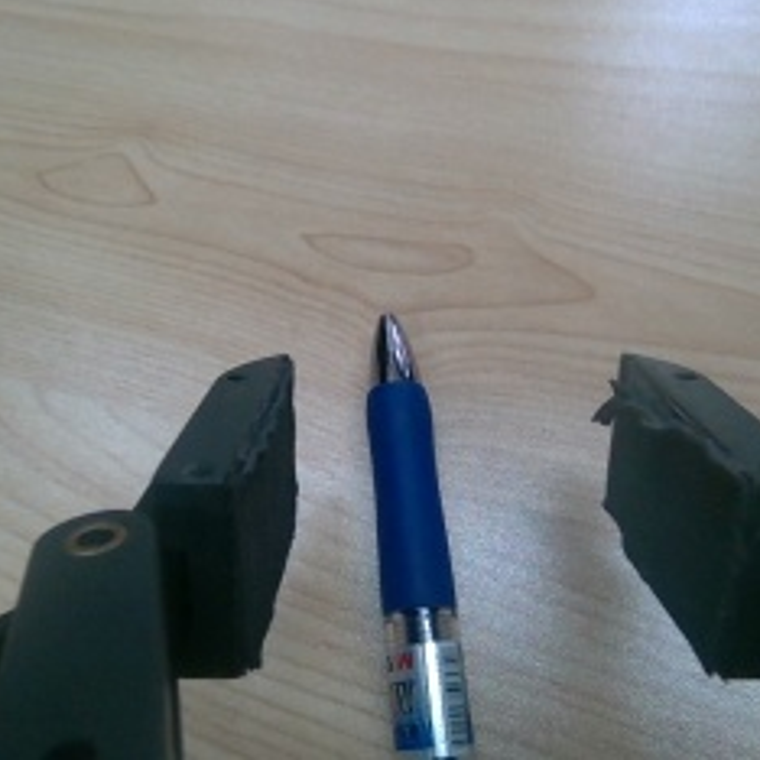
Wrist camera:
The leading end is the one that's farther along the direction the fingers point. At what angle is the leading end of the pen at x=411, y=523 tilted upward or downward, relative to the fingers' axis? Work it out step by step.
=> Ends: upper x=392, y=315; lower x=432, y=758
Axis, lower to upper (right, down, forward): (-0.07, -0.89, 0.46)
Fingers: (0.02, -0.32, 0.95)
Result: 44 degrees up
